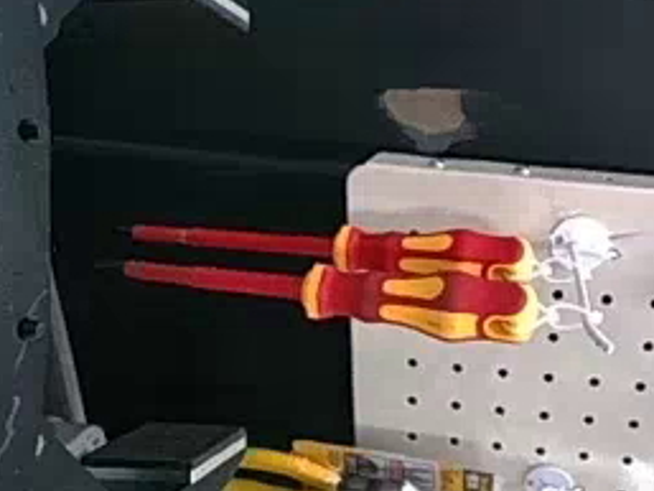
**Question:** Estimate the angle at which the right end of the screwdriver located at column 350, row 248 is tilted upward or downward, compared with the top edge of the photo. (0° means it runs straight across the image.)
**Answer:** 4° downward

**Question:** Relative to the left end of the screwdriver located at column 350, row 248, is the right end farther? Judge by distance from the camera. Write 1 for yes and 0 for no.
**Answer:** 0

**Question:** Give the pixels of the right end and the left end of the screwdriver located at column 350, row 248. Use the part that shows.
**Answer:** column 535, row 260 and column 128, row 234

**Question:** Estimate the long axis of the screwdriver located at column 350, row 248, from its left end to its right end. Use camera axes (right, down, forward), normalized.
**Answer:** [0.87, 0.06, -0.49]

